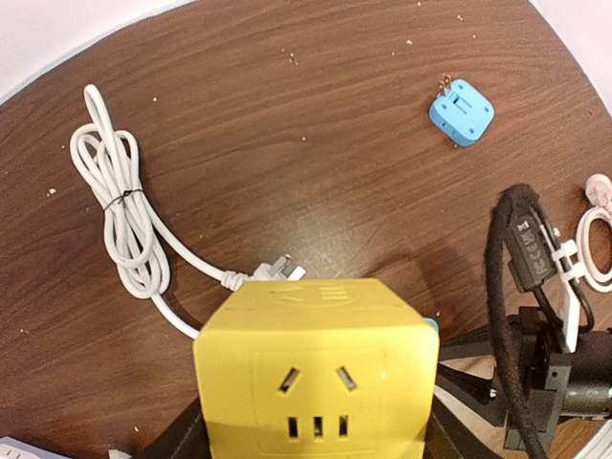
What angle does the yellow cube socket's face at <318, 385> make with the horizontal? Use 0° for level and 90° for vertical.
11 deg.

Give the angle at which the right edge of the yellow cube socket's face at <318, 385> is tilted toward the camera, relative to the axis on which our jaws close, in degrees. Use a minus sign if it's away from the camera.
-3

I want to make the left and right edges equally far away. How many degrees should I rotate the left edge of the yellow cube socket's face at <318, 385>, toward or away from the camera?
Turn it away from the camera by 3 deg.

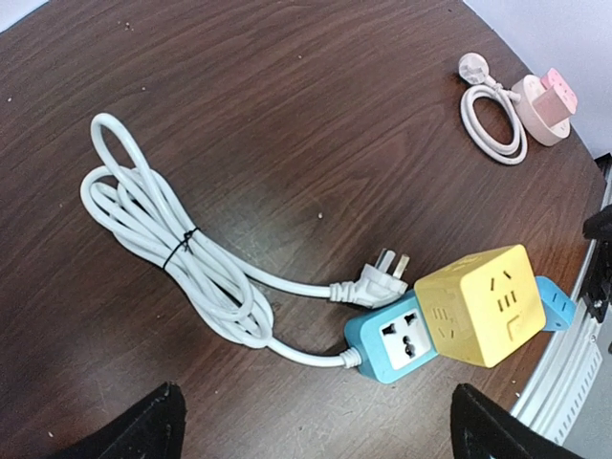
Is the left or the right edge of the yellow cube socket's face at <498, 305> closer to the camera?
Left.

